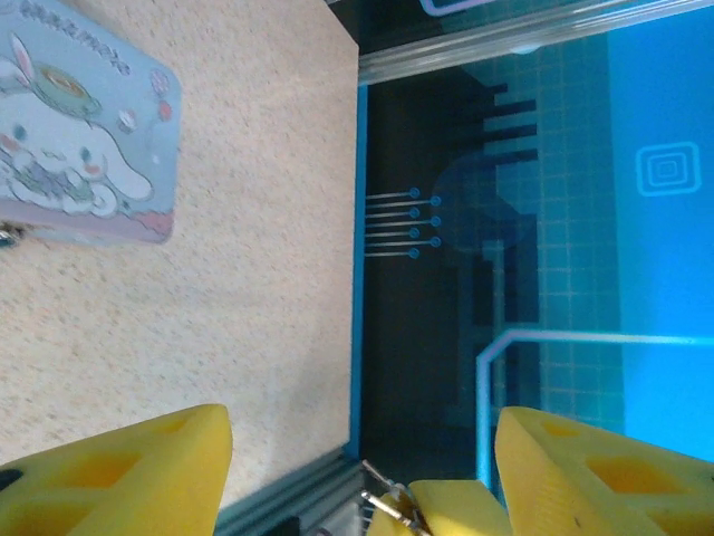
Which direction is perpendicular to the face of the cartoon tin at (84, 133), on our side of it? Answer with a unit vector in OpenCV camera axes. (0.90, -0.02, -0.43)
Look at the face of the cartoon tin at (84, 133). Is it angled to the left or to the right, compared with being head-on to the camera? right
